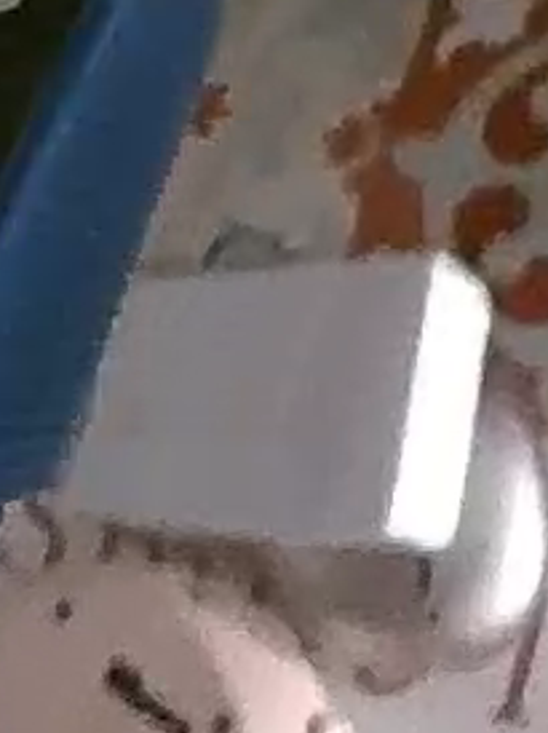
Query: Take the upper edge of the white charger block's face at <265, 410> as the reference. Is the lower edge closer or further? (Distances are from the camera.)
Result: closer
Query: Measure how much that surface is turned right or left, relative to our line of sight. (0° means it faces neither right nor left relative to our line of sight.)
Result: 46° left
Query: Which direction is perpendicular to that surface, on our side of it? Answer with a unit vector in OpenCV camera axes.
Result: (-0.68, -0.35, -0.65)
